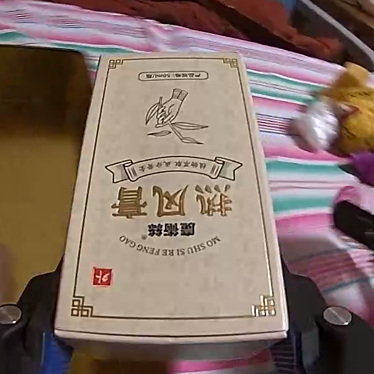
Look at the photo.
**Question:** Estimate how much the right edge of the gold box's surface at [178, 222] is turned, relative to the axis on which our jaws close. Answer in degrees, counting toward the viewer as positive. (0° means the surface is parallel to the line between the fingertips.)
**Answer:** 1

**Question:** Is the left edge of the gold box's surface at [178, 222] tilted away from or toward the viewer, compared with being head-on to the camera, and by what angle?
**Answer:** Toward by 1 degree.

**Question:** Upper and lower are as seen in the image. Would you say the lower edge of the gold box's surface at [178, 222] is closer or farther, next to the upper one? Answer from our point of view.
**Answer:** Closer.

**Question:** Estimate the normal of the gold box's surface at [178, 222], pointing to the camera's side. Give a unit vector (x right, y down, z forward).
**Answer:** (0.03, -0.52, -0.85)

